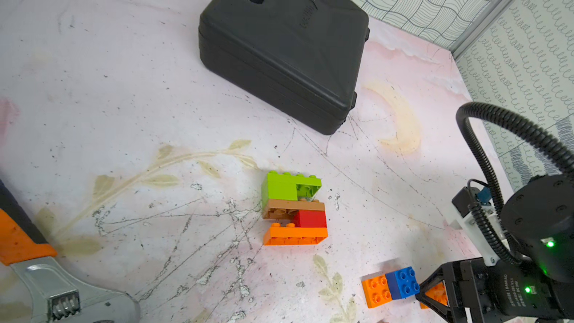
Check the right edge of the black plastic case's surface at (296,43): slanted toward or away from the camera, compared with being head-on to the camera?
away
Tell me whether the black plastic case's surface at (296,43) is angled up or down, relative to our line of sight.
up
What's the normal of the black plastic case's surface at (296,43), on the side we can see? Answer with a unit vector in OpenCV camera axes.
x=0.30, y=-0.50, z=-0.81
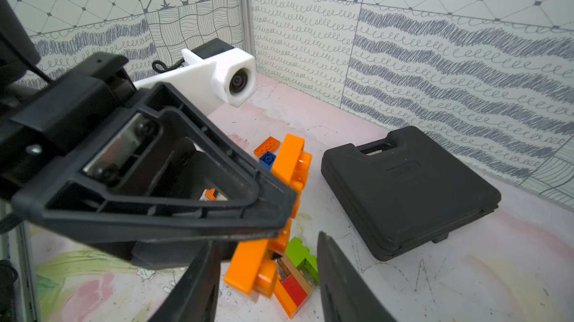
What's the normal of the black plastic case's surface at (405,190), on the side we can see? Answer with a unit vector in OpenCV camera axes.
x=0.03, y=-0.67, z=-0.74
